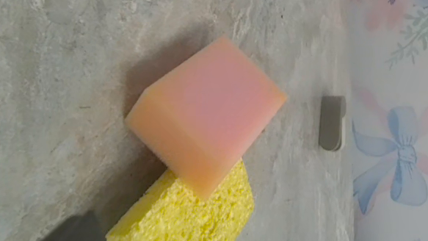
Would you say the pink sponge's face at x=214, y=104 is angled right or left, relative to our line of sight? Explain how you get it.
Normal (right, down, forward): x=0.49, y=-0.57, z=-0.66
Result: Right.
